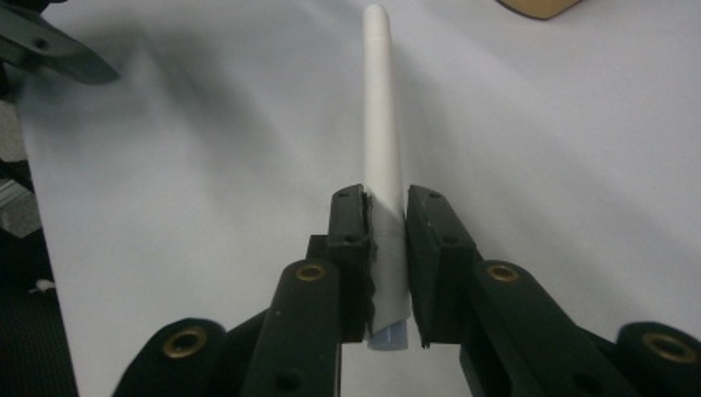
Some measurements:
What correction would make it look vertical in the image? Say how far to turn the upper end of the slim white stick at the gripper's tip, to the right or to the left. Turn it to the right by 4°
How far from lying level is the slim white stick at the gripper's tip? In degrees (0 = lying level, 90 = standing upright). 3°
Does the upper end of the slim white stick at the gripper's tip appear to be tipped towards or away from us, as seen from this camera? Away from us
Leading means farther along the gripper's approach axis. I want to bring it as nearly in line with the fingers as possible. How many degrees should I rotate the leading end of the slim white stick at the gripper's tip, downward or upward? Turn it downward by 44°
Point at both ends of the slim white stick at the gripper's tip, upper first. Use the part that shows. (373, 5) and (397, 349)
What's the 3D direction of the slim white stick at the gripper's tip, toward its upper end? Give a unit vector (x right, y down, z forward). x=-0.01, y=-0.88, z=0.47
